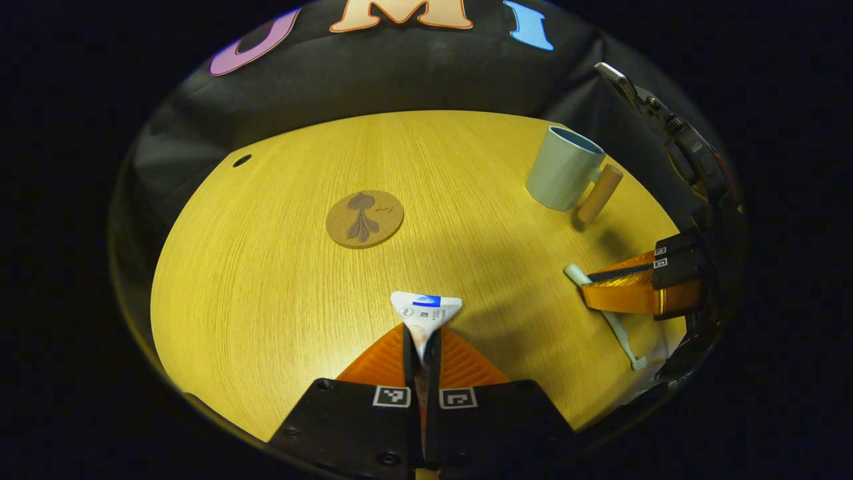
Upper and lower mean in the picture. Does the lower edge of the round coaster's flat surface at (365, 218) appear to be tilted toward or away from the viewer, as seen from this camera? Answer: toward
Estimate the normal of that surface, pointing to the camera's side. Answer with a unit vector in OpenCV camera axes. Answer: (0.01, -0.59, -0.80)
